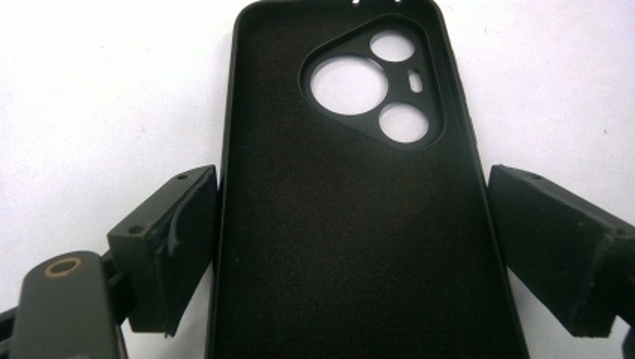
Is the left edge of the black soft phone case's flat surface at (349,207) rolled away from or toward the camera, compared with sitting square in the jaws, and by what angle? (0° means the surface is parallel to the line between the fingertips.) Away from the camera by 1°.
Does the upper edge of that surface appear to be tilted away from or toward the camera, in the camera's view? Away from the camera.
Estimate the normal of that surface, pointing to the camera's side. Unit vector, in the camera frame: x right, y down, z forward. (-0.02, -0.42, -0.91)
